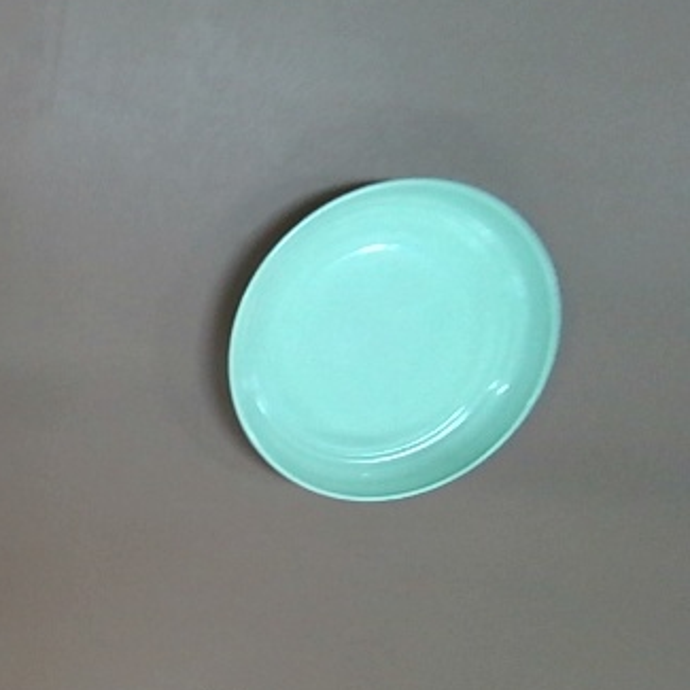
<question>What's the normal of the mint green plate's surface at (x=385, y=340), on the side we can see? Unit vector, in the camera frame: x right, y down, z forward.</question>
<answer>(0.36, 0.24, -0.90)</answer>
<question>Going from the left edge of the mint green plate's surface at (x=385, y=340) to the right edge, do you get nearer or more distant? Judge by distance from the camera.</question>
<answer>more distant</answer>
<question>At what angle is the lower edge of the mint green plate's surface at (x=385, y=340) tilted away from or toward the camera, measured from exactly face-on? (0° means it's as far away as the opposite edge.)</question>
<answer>15 deg away</answer>
